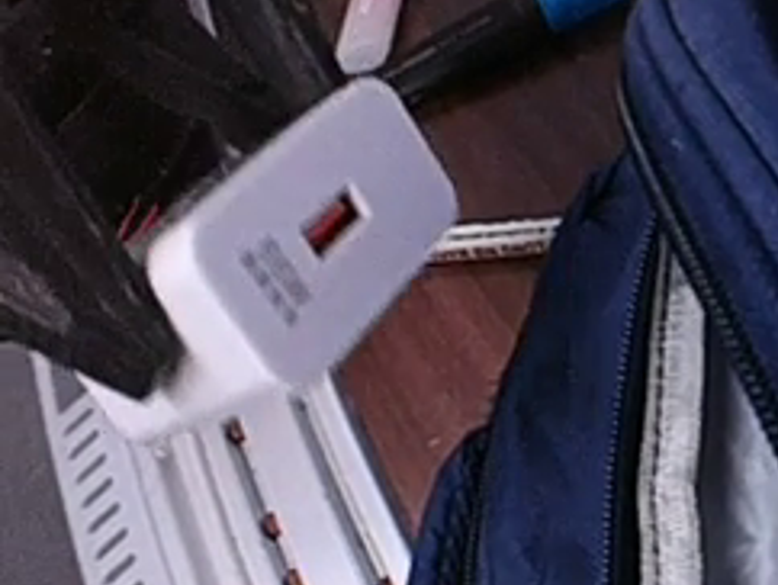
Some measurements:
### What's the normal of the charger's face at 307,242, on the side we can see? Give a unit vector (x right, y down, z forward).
(0.60, -0.26, -0.75)

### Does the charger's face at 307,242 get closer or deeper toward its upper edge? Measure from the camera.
Deeper

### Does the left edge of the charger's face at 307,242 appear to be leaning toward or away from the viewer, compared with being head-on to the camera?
Toward the viewer

